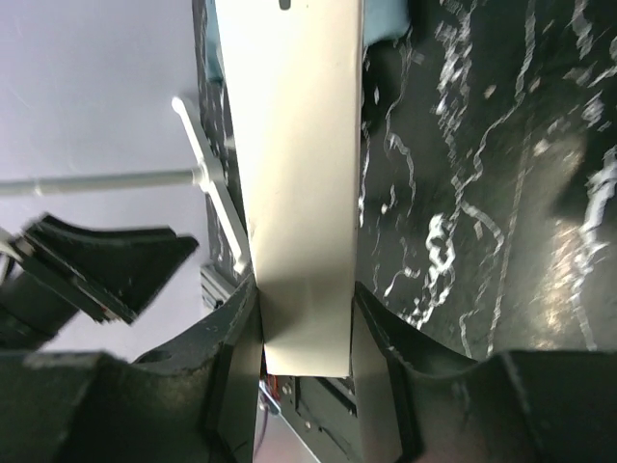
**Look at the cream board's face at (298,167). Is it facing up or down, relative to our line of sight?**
Down

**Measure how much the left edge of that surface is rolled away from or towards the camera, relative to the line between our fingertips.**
Away by 3 degrees

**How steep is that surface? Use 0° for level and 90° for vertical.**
54 degrees

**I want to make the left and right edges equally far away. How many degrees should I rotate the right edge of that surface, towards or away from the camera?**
Turn it away from the camera by 5 degrees

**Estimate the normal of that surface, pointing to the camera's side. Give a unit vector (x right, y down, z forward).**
x=-0.06, y=0.50, z=-0.87

